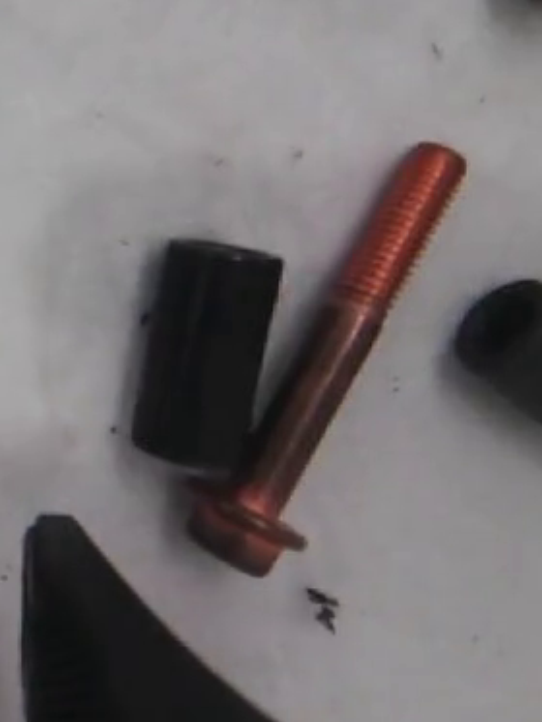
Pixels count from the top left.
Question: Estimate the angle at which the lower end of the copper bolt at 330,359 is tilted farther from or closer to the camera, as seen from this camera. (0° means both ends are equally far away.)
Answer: 4 degrees closer

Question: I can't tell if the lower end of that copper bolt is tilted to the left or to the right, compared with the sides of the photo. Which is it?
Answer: left

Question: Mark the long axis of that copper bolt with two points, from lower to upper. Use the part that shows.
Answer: 226,561 and 441,145

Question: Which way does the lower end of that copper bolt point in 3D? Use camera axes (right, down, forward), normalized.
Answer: x=-0.44, y=0.90, z=-0.04

